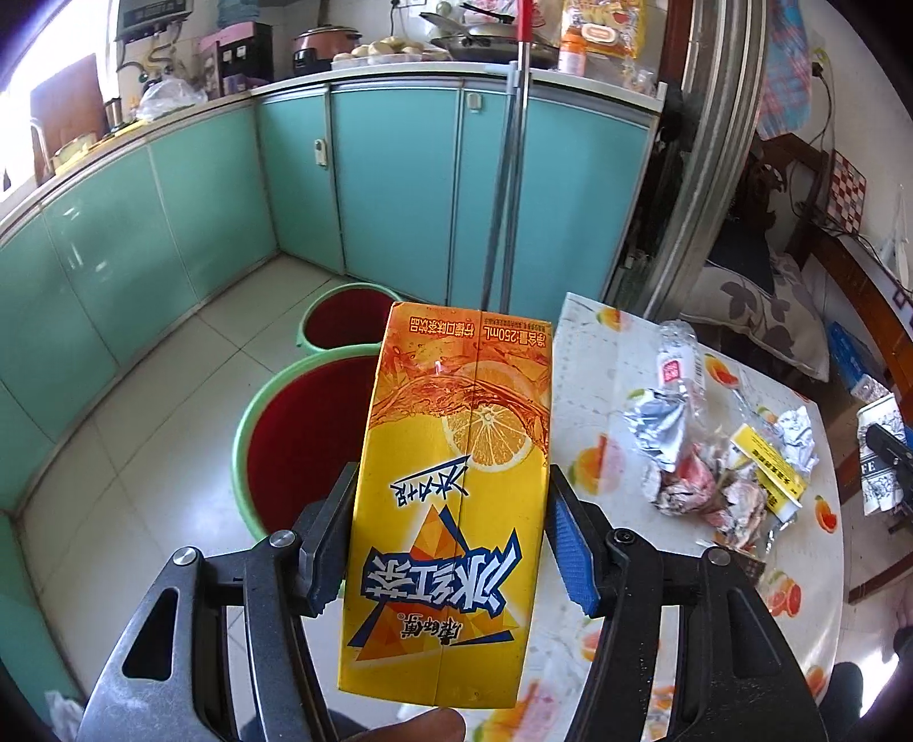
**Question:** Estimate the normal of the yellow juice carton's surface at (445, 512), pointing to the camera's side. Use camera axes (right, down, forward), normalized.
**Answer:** [0.08, -0.42, -0.91]

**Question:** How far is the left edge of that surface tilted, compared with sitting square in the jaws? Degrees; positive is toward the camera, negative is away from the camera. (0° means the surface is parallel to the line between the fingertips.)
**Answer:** 3

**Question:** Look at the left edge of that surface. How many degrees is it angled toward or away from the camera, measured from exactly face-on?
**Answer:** 3 degrees toward the camera.

